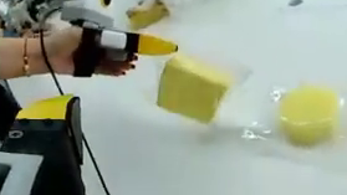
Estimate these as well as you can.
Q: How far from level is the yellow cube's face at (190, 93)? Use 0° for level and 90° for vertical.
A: 75°.
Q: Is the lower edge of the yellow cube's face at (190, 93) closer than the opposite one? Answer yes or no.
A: No.
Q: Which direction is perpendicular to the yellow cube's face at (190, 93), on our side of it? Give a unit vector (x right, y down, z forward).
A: [-0.22, 0.49, -0.85]
